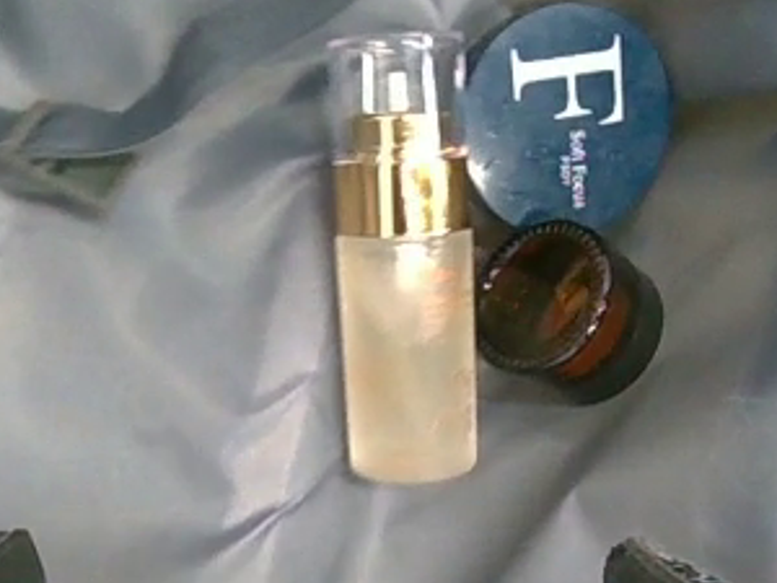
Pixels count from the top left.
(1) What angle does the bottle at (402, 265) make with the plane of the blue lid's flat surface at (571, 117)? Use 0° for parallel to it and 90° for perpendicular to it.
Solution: 1 degree
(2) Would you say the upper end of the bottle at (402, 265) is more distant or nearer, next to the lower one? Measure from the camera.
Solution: Nearer
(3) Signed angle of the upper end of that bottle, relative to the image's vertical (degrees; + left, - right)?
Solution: 3
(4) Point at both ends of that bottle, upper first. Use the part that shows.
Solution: (391, 34) and (412, 482)
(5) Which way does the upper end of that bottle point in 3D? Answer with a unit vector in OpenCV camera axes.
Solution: [-0.05, -0.98, -0.18]
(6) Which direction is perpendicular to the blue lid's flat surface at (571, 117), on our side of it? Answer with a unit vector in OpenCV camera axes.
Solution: [0.23, 0.15, -0.96]
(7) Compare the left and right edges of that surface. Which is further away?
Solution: The right edge
